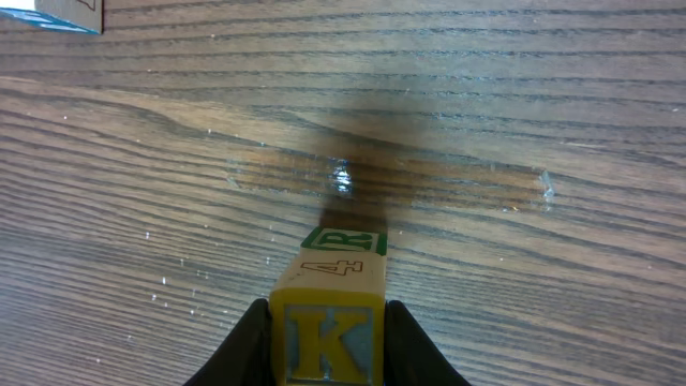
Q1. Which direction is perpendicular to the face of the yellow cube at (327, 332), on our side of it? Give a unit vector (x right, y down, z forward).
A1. (-0.09, 0.01, -1.00)

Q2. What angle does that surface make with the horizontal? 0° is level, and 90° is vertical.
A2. 9 deg

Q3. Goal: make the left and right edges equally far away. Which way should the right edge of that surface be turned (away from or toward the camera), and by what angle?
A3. turn it away from the camera by 8 deg

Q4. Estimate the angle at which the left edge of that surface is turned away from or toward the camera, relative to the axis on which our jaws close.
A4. away by 5 deg

